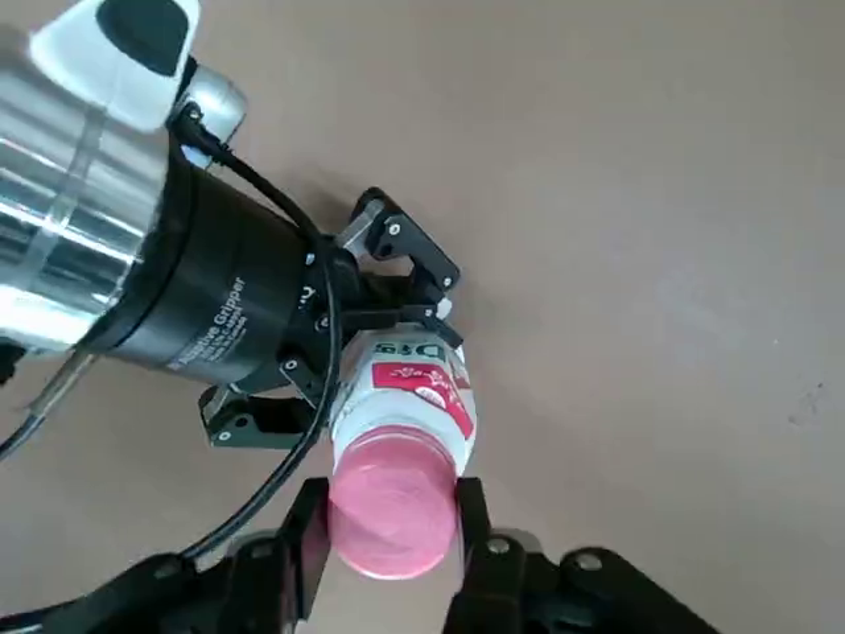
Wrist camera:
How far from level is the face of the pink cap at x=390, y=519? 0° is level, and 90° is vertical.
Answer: 7°.
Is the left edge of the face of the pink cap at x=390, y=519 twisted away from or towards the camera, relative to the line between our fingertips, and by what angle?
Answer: Away from the camera by 1°.
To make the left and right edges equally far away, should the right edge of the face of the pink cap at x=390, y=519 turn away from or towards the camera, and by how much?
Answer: Turn it away from the camera by 5°.
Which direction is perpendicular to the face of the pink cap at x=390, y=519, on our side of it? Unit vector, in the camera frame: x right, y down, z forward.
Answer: (-0.02, 0.03, -1.00)
